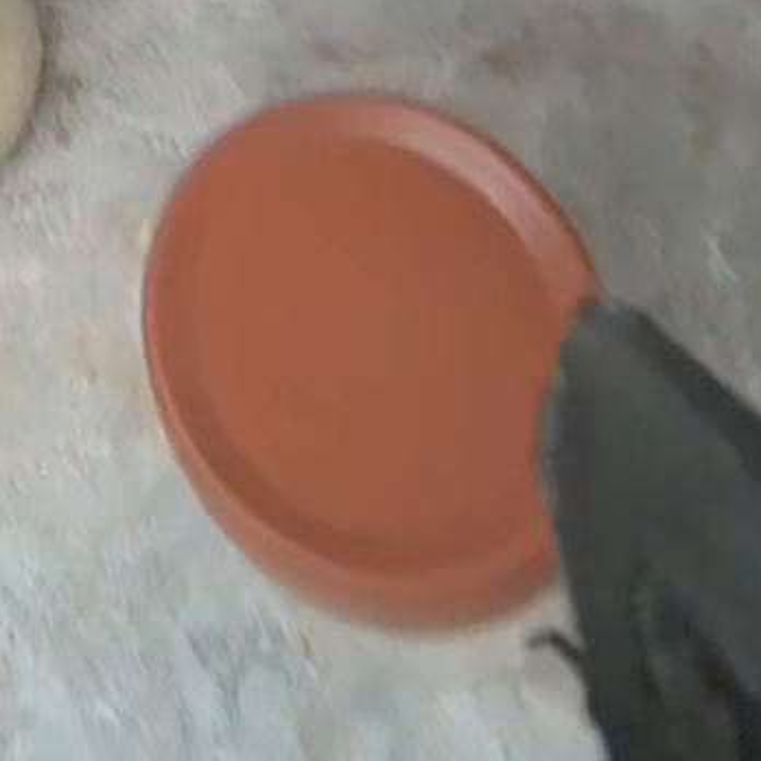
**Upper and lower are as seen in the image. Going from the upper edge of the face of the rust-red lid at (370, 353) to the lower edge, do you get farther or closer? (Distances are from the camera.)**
closer

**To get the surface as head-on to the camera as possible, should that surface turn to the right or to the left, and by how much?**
turn it to the right by 4°

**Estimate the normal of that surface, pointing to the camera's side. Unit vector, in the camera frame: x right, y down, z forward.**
(-0.06, -0.21, -0.98)

